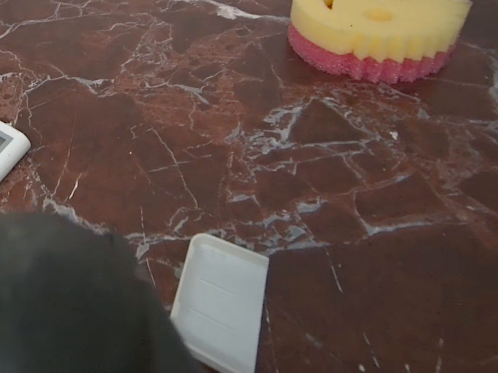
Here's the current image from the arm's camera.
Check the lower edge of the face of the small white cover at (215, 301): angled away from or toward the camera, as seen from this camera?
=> toward
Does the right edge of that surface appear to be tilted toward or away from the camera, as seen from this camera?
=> away
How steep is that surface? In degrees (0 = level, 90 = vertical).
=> 14°
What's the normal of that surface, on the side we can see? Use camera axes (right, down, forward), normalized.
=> (0.30, -0.46, -0.84)
